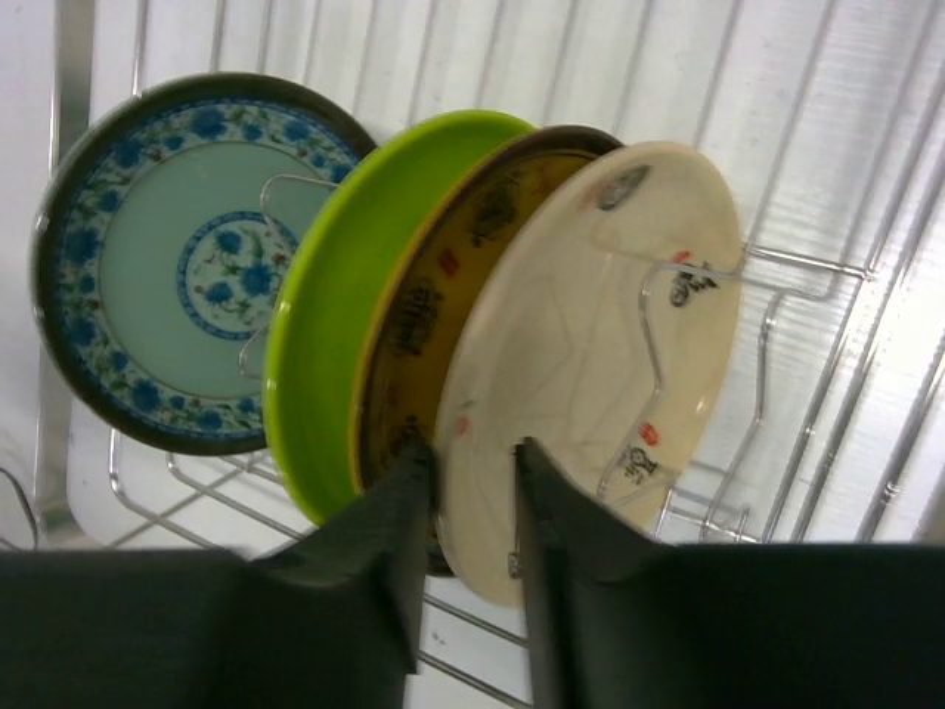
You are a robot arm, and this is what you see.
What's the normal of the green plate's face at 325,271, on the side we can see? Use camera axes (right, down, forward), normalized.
(0.70, 0.28, -0.66)
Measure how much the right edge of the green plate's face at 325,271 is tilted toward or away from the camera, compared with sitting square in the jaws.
45 degrees away.
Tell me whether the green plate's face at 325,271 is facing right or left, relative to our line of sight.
Right.
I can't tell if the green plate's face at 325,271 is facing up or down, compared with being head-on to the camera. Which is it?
Down.
